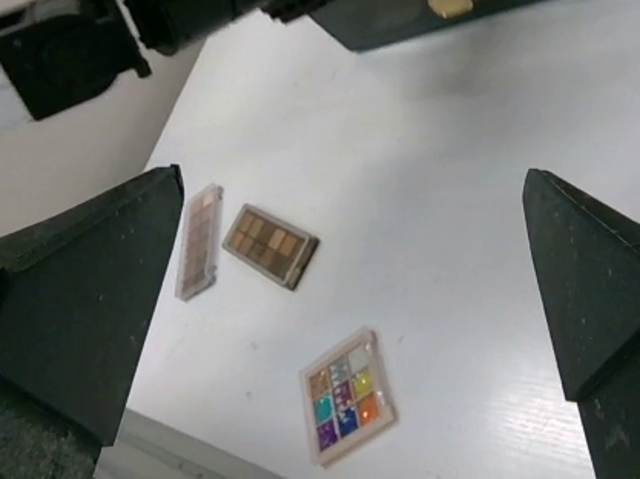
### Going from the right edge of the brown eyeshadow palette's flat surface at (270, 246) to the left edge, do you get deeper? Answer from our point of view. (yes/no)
Yes.

